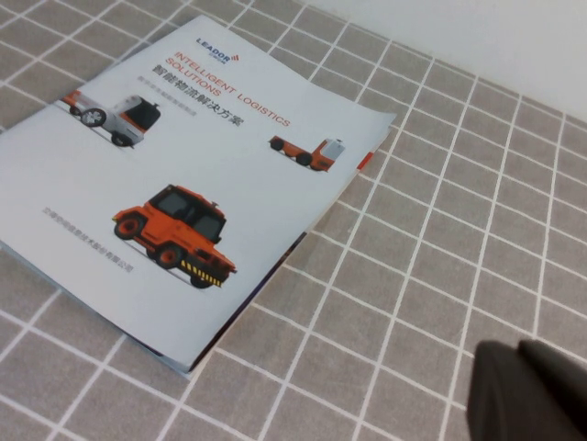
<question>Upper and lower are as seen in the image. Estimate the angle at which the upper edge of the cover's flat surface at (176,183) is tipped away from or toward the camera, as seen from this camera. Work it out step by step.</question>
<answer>Normal (right, down, forward): (0.24, -0.61, -0.76)
Result: away from the camera by 41°</answer>
